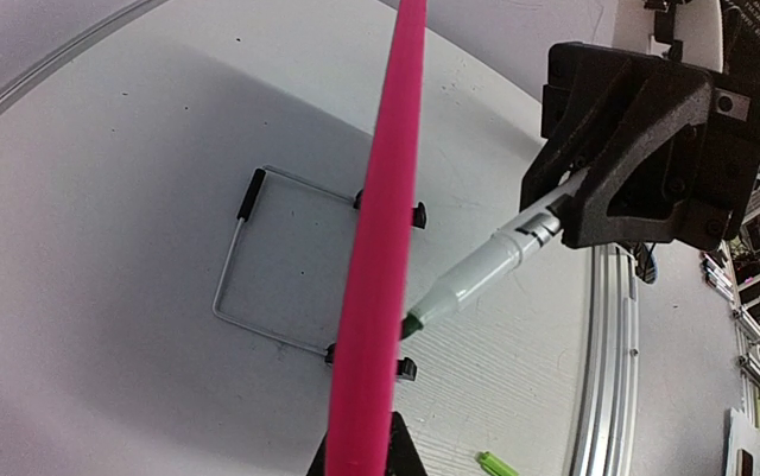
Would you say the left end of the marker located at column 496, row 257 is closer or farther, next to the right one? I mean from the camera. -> closer
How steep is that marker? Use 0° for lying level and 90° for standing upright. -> 12°
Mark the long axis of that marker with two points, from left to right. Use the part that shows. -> column 402, row 337 and column 587, row 172
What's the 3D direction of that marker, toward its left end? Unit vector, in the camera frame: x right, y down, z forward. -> x=-0.76, y=0.51, z=-0.41
